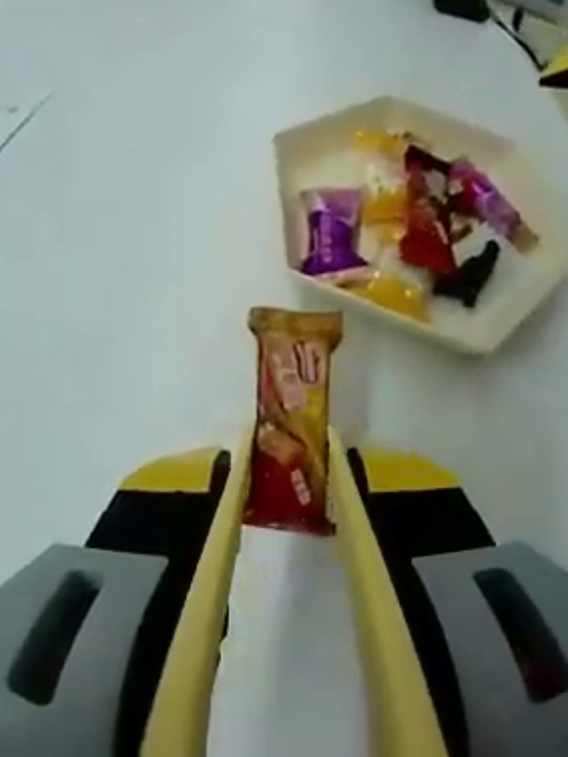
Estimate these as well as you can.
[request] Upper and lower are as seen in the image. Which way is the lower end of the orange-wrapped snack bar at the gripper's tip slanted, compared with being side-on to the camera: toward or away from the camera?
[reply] Toward the camera
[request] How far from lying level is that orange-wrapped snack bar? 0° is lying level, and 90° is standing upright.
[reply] 5°
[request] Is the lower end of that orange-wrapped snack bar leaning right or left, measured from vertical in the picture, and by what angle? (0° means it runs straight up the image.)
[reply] Left by 2°
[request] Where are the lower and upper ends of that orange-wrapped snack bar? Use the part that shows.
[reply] column 288, row 533 and column 294, row 308
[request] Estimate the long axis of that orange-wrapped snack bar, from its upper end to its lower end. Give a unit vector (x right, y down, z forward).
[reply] (-0.03, 0.91, -0.42)
